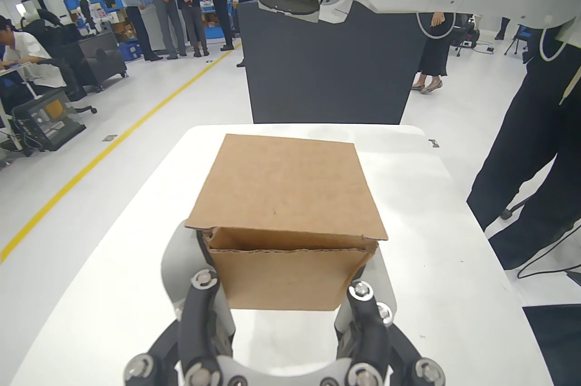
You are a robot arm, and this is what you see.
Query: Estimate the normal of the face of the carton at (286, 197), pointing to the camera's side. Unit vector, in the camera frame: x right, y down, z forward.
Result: [0.08, -0.77, -0.64]
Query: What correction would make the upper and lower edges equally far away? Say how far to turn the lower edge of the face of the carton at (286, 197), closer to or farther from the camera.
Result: Turn it 49° farther from the camera.
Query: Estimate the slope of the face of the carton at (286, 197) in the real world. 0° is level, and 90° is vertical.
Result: 7°.
